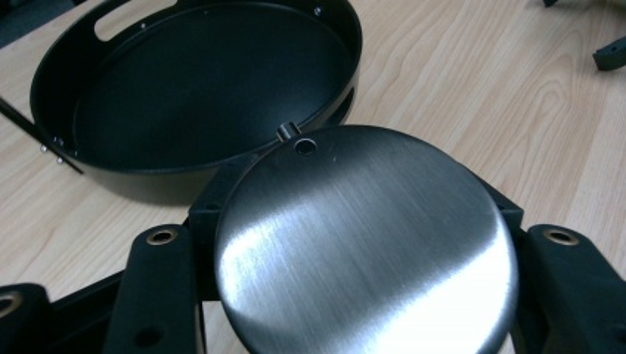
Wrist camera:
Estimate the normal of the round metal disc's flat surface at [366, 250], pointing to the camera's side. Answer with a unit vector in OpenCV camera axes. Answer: x=-0.06, y=-0.58, z=-0.81
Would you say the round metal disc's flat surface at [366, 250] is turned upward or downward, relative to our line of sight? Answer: up
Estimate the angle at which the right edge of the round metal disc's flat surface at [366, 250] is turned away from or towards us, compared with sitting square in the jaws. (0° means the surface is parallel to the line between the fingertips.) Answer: towards by 3°
